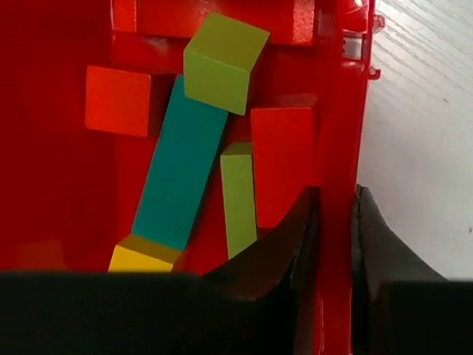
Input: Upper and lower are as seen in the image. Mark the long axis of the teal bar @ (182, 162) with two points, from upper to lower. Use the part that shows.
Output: (205, 83) and (157, 245)
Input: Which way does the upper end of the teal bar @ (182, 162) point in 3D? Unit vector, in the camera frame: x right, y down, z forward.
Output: x=0.28, y=-0.90, z=-0.33
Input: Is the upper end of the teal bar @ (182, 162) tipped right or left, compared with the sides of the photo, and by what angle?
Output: Right by 17°.
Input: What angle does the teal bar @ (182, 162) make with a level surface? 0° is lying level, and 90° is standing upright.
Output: 1°.
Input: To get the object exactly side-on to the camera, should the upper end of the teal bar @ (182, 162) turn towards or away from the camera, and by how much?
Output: Turn it away from the camera by 20°.
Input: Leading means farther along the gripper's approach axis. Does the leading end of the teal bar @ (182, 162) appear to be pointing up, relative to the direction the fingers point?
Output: Yep.
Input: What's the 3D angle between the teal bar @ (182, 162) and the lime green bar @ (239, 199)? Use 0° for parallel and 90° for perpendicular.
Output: 21°.
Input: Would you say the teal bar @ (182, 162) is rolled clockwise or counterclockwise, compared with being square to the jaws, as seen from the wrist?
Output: Clockwise.
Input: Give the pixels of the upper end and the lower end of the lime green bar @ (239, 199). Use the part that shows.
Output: (235, 143) and (243, 256)
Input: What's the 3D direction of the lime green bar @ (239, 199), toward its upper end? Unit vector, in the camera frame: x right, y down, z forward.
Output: x=-0.07, y=-0.94, z=-0.33
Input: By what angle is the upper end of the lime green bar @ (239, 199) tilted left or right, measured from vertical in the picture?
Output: Left by 4°.
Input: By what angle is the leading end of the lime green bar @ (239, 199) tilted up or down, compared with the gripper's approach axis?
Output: Up by 55°.
